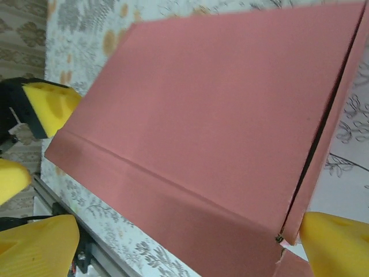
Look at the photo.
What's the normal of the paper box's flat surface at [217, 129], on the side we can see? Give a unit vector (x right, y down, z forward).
x=-0.49, y=-0.40, z=-0.77
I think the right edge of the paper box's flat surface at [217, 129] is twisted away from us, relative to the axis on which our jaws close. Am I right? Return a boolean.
false
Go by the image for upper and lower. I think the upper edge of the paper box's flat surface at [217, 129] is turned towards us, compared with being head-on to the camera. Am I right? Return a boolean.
false
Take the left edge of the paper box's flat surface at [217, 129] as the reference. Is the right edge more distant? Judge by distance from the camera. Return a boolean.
false
